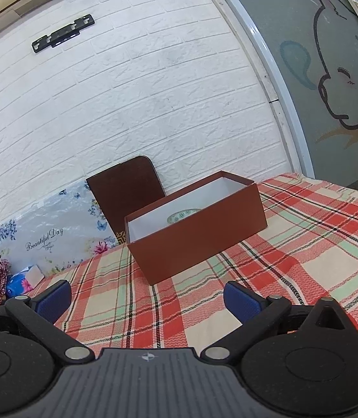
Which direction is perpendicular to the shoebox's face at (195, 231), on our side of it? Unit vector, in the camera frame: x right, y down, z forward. (0.22, 0.28, -0.93)
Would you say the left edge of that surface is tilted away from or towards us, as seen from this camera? towards us
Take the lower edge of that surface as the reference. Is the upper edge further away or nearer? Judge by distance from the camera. nearer
